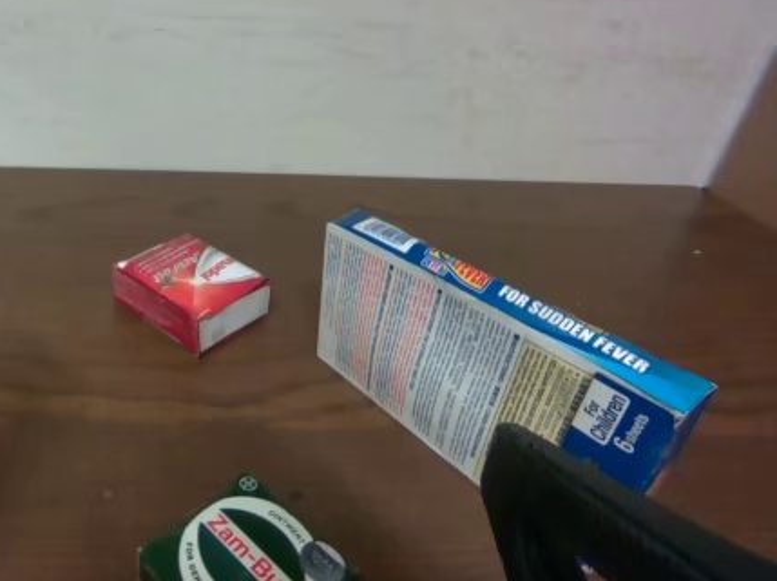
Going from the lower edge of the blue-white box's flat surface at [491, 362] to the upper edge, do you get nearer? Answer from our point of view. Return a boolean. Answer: True
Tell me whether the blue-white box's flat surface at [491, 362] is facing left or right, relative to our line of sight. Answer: Left.
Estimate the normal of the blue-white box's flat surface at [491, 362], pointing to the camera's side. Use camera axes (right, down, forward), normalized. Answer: x=-0.65, y=0.35, z=-0.67
